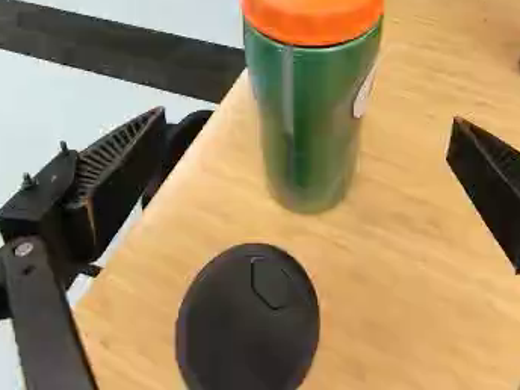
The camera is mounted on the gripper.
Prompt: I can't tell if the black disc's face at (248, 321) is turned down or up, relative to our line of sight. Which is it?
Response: Up

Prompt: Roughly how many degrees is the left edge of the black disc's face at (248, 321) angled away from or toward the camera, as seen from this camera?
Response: 6 degrees away from the camera

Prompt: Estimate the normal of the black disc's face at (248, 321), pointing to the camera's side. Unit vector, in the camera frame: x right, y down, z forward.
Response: (-0.08, -0.41, -0.91)

